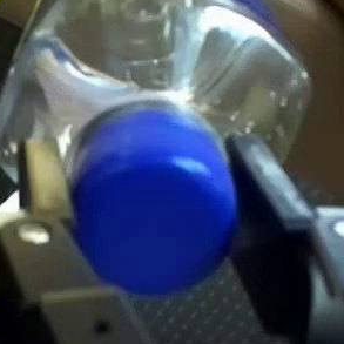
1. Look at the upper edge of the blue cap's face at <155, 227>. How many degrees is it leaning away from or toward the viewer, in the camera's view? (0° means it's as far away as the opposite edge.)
23° toward the viewer
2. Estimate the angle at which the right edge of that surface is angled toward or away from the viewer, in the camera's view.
5° away from the viewer
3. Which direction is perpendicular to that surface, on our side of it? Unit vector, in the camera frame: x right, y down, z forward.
x=0.10, y=0.34, z=-0.94
